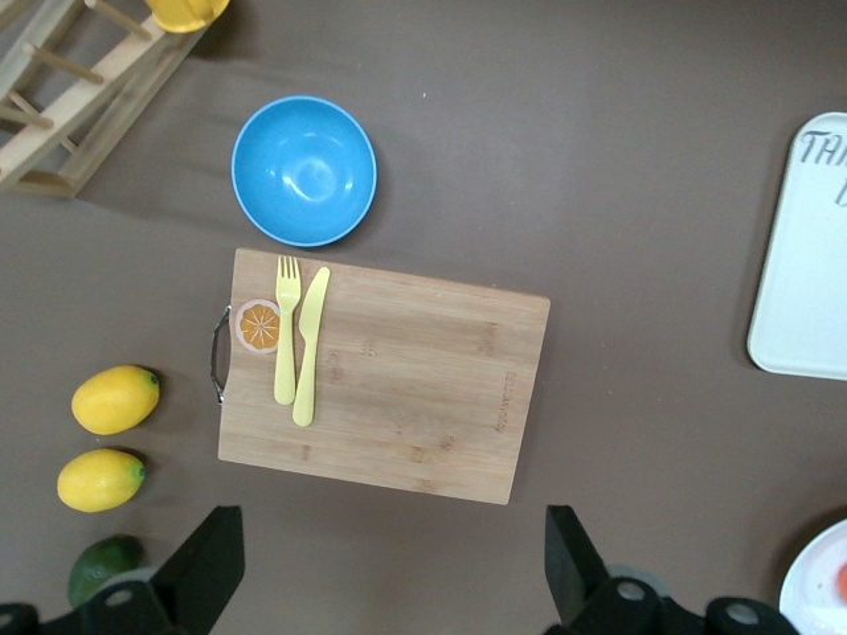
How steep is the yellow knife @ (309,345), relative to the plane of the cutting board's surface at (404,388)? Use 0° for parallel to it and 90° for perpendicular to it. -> 1°
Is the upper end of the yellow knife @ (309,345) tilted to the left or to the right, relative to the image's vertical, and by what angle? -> 5° right
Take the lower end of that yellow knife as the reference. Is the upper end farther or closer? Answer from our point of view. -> Closer
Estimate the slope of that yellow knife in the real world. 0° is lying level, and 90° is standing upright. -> 1°
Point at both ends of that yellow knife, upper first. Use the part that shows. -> (317,266) and (302,426)
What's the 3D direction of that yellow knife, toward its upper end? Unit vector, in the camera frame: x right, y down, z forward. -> [0.13, -0.98, -0.17]
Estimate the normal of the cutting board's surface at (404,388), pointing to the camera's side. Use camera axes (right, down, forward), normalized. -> [-0.03, 0.18, -0.98]
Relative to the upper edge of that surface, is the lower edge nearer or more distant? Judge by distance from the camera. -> More distant
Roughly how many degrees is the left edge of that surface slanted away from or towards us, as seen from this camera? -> 4° away
